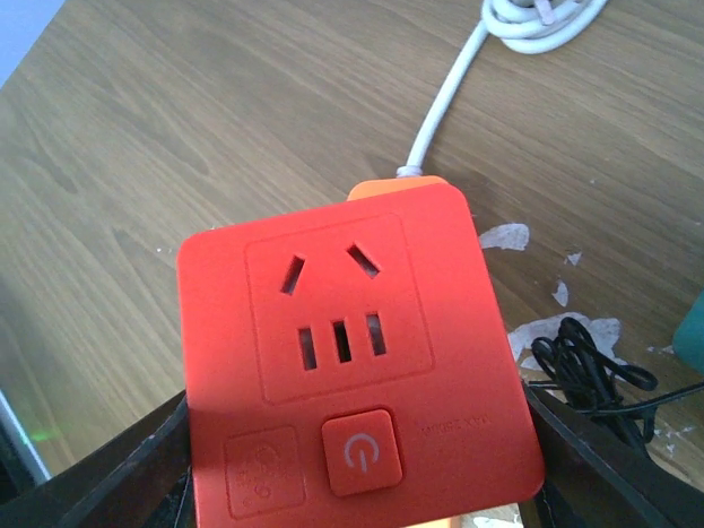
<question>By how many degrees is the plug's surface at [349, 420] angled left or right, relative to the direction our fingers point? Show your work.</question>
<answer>Normal (right, down, forward): [-0.08, -0.28, -0.96]
Fingers: [0.02, -0.45, 0.89]
Result: left by 4 deg</answer>
